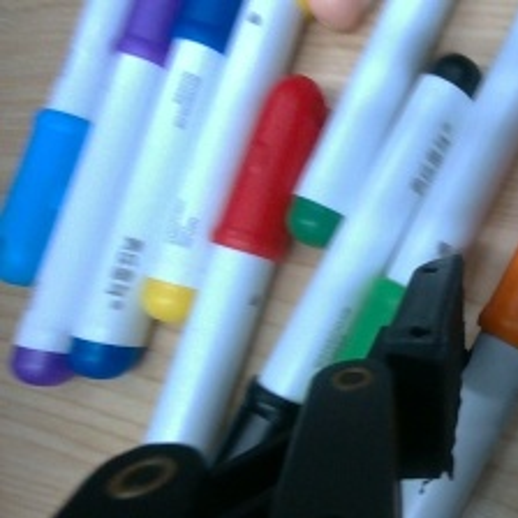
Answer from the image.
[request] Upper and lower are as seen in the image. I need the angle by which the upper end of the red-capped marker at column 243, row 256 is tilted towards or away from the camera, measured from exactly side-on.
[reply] Towards the camera by 1°
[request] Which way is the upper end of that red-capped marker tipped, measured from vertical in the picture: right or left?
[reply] Right
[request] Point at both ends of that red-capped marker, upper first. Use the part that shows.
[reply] column 304, row 76 and column 179, row 450
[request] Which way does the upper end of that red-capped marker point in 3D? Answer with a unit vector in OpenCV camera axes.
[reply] [0.30, -0.95, -0.01]
